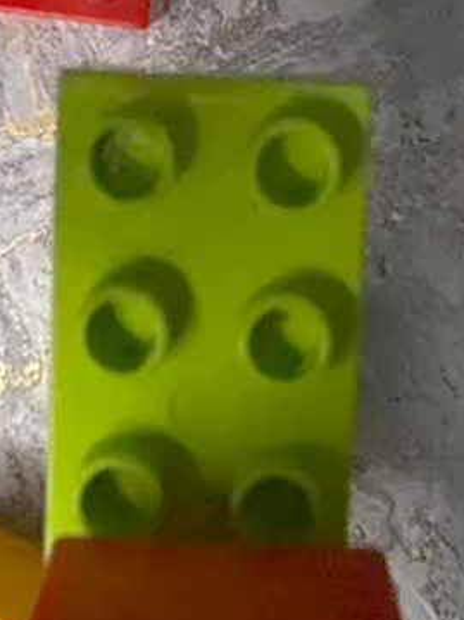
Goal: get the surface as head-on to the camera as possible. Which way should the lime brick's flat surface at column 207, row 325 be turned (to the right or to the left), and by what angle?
Turn it right by 5°

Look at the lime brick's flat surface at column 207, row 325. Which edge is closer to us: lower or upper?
Upper

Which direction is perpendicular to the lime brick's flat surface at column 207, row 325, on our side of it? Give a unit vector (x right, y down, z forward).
[-0.06, 0.16, -0.99]

